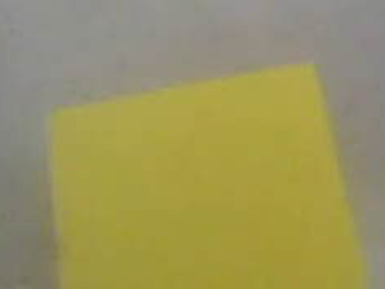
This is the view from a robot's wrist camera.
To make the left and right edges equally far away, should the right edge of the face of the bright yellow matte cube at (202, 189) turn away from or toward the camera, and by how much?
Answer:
0°
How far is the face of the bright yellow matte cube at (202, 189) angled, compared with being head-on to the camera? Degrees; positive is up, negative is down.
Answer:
6
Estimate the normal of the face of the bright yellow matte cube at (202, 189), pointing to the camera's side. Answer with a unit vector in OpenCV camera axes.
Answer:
x=0.00, y=-0.15, z=-0.99
